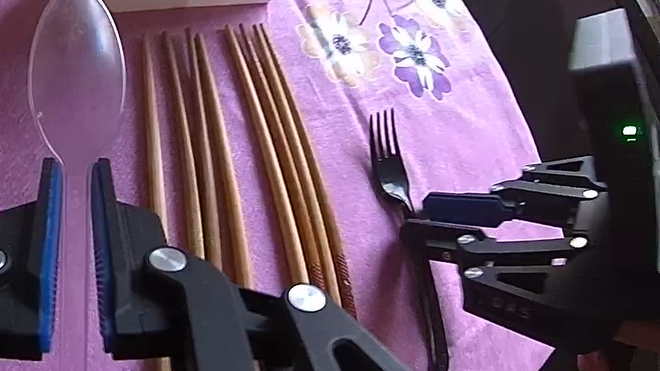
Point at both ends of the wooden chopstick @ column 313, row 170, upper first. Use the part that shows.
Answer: column 257, row 24 and column 354, row 318
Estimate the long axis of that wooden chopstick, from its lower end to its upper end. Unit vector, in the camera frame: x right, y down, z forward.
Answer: [-0.34, -0.93, 0.14]
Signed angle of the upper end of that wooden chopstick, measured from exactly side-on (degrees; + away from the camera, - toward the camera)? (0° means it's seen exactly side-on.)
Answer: 12
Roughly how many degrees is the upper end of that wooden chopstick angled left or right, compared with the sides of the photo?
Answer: left by 18 degrees
